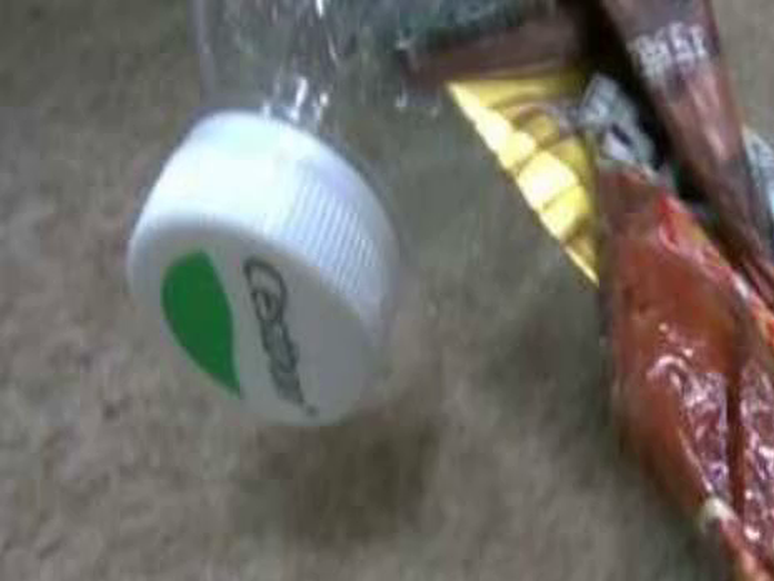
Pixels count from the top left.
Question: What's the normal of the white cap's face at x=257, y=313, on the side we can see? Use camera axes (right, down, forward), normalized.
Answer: [-0.30, 0.61, -0.74]

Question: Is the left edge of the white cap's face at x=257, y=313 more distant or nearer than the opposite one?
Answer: more distant

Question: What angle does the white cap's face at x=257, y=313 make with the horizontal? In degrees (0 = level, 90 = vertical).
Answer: 84 degrees

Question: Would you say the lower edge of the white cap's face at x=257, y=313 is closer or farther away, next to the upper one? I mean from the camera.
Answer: farther away

